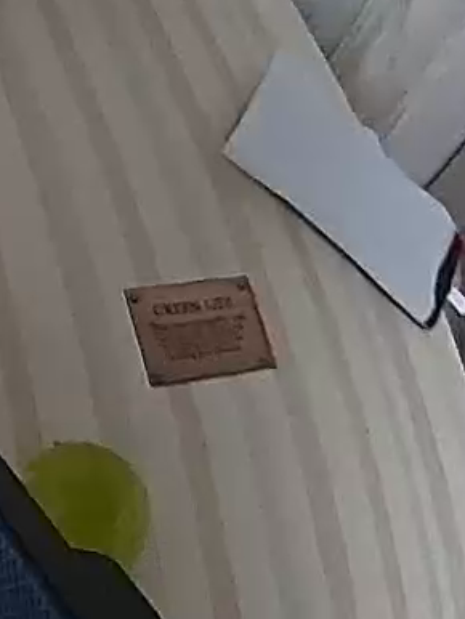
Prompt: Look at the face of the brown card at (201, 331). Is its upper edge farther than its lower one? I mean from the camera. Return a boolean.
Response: true

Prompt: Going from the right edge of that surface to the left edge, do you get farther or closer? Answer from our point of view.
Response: closer

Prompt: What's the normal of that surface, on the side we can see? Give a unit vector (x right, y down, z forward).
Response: x=0.48, y=-0.46, z=-0.75

